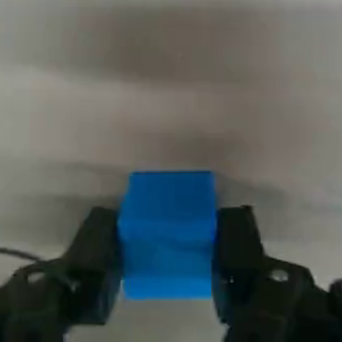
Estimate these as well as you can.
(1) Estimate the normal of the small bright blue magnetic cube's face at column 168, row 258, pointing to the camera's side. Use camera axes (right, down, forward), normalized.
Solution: x=-0.07, y=0.51, z=-0.86
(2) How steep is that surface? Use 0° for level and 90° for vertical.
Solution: 3 degrees
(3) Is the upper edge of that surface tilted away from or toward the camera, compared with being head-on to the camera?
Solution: Toward the camera
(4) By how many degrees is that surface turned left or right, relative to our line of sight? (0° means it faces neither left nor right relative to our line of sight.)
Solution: 5 degrees left
